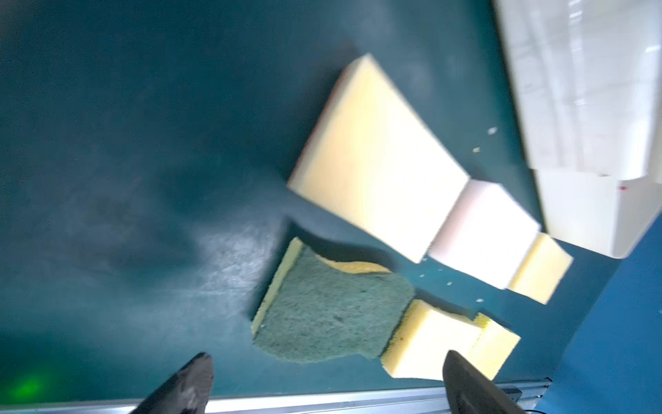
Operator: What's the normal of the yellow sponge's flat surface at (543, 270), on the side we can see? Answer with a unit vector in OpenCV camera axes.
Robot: x=0.41, y=0.28, z=-0.87
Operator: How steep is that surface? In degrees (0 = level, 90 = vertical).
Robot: 1 deg
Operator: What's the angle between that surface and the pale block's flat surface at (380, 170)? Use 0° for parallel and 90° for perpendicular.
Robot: 2 deg
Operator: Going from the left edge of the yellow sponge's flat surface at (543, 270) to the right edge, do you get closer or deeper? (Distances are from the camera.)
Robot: Deeper
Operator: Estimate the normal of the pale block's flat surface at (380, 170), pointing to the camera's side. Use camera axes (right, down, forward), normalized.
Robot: x=0.43, y=0.30, z=-0.85
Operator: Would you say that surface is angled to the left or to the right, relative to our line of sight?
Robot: Right
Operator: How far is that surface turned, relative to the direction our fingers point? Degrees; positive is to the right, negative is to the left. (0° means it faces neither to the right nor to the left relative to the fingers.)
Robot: 24
